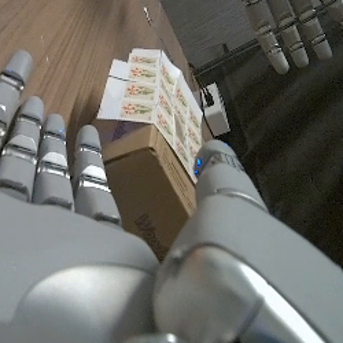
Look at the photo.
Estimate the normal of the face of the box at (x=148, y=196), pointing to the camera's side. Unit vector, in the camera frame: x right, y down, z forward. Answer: x=-0.01, y=0.56, z=-0.83
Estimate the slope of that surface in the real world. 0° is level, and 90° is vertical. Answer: 86 degrees.
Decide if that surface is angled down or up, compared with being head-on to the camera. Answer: Down.
